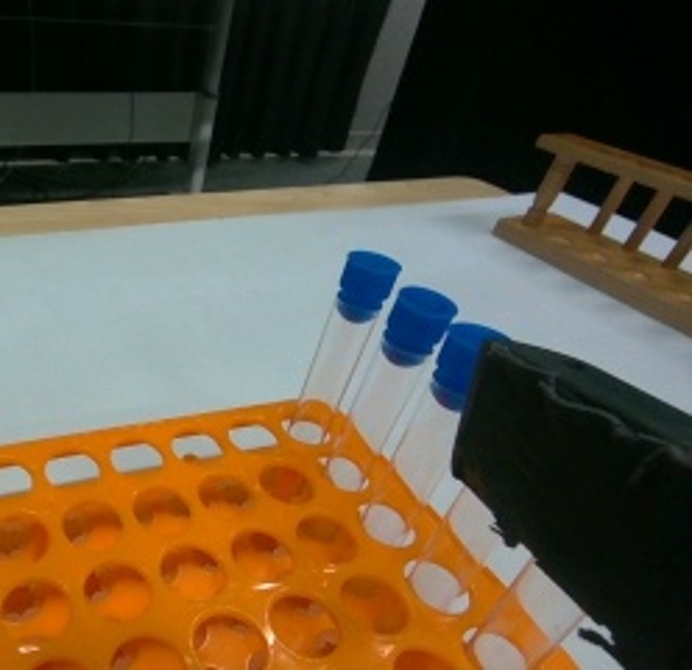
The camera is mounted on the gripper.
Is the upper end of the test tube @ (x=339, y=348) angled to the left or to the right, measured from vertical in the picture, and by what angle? right by 23°
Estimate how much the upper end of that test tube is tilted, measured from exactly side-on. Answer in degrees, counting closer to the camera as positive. 32
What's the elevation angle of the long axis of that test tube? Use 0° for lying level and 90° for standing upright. 88°
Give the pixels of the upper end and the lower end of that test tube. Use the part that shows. (x=378, y=253) and (x=301, y=439)
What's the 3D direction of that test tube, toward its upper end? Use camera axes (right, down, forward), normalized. [0.31, -0.81, -0.50]
